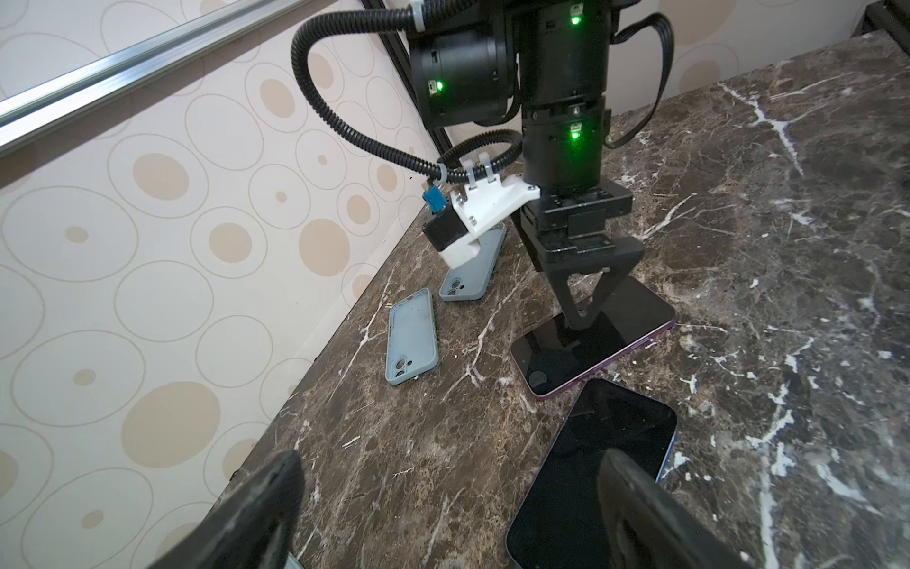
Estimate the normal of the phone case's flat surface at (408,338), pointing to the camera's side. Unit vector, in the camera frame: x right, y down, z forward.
[-0.47, -0.68, -0.56]
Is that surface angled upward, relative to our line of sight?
yes
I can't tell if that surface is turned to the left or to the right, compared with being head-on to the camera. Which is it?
left
